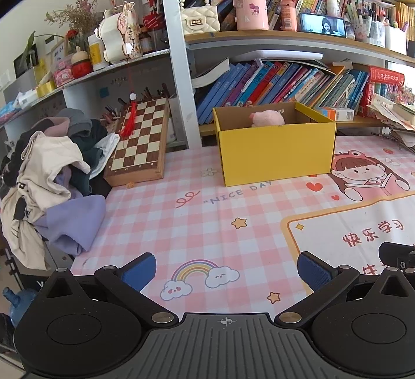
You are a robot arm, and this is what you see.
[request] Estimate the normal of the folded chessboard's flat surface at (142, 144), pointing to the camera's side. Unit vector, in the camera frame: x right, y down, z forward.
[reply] x=-0.14, y=-0.51, z=-0.85
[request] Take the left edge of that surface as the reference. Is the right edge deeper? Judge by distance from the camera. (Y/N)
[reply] N
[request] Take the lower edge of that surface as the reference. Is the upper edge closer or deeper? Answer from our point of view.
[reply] deeper
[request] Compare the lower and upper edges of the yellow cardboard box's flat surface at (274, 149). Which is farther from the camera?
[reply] lower
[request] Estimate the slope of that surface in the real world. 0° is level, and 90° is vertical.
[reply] 89°
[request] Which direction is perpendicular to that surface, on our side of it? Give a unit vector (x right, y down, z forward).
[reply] x=0.03, y=0.56, z=-0.83
